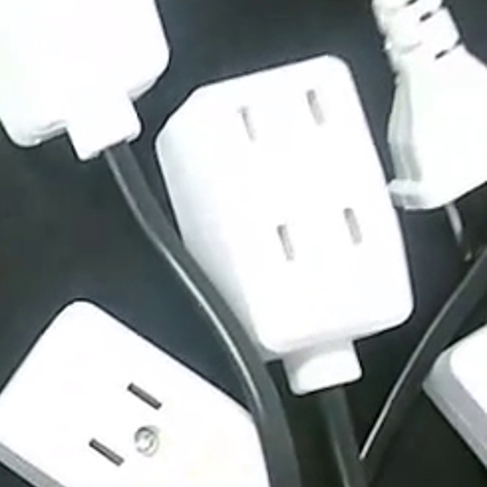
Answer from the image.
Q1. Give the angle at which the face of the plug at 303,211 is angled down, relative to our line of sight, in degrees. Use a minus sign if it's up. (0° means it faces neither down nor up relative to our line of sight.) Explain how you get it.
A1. Normal (right, down, forward): [0.37, -0.22, -0.90]
Result: -15

